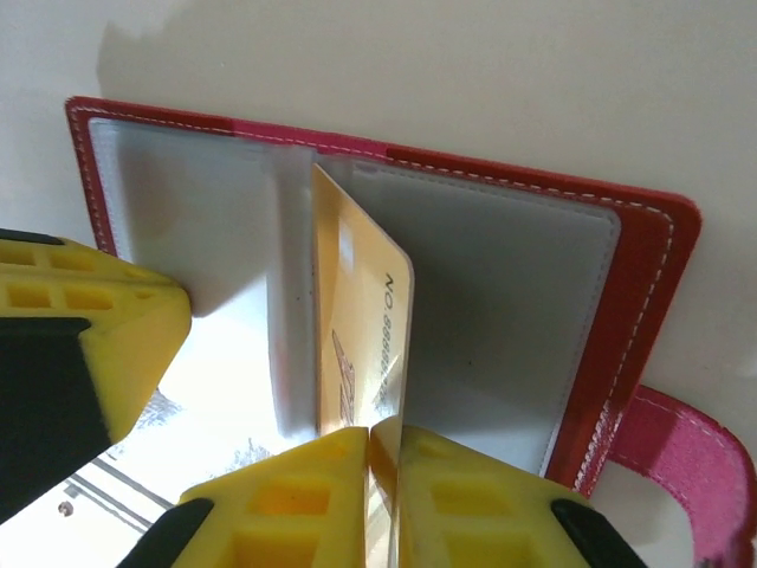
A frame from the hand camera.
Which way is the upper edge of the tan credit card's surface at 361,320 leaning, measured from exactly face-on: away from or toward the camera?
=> toward
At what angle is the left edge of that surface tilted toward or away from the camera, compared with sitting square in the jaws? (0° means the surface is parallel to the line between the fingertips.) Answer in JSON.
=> {"direction": "away", "degrees": 68}
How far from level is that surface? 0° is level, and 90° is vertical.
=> 42°
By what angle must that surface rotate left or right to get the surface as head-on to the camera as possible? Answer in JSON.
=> {"turn": "right", "degrees": 71}
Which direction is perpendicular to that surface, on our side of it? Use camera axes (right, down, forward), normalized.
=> [-0.93, 0.09, -0.36]
